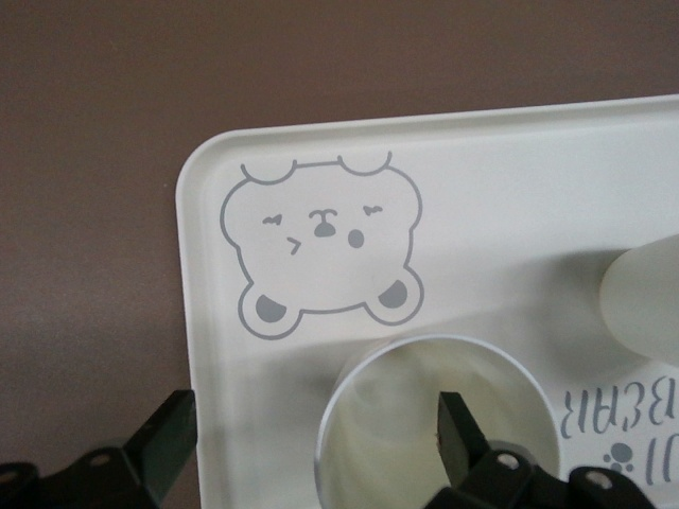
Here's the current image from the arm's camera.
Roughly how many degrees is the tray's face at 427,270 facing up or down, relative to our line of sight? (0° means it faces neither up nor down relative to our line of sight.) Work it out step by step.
Normal (right, down, forward): x=0.05, y=-0.10, z=-0.99
Result: Up by 4°.

